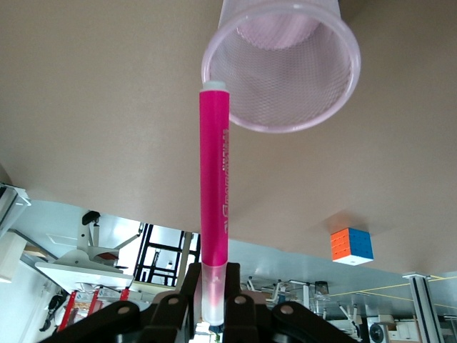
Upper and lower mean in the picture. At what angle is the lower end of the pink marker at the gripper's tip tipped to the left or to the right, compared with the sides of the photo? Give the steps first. Ends: lower (213, 325); upper (214, 81)
Result: 0°
